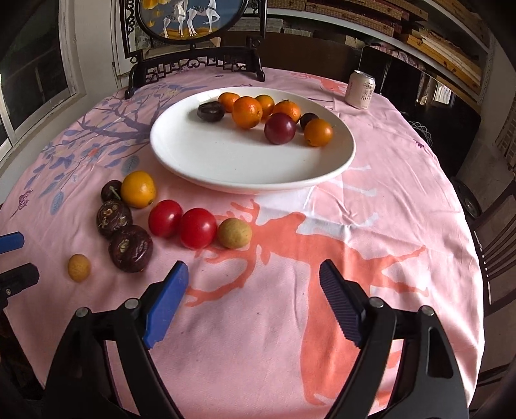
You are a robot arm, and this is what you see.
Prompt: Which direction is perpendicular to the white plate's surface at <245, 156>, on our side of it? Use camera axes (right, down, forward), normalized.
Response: (0.07, -0.60, -0.80)

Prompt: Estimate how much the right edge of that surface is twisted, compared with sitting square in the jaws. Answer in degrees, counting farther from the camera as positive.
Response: 3

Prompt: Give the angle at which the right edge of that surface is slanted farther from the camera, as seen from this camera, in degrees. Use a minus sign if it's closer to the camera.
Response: 3

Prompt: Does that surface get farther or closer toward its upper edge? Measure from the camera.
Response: Farther.

